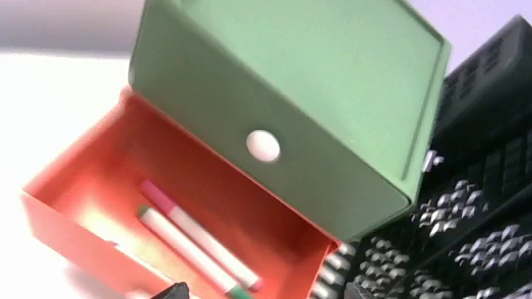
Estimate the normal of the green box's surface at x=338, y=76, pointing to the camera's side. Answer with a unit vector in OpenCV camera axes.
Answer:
x=0.42, y=-0.56, z=-0.71
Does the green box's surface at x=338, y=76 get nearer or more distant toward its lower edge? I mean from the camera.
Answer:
Nearer
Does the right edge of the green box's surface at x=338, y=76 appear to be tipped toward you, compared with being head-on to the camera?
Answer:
No
